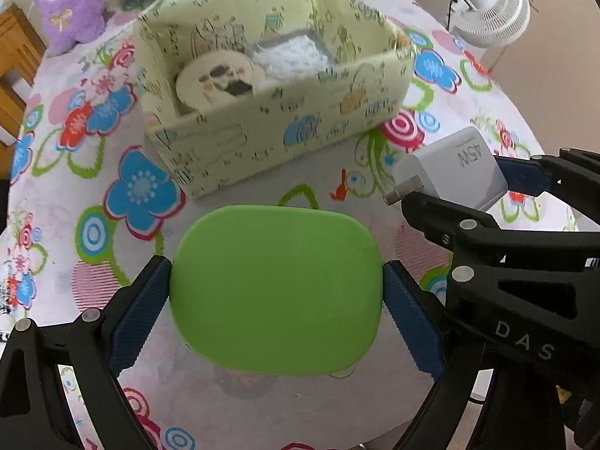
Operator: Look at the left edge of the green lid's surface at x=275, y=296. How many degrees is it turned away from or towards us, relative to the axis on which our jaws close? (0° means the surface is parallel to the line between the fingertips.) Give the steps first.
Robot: Normal (right, down, forward): [0.10, -0.18, -0.98]
Line between the fingertips: [0.99, 0.00, 0.11]
Result: 0°
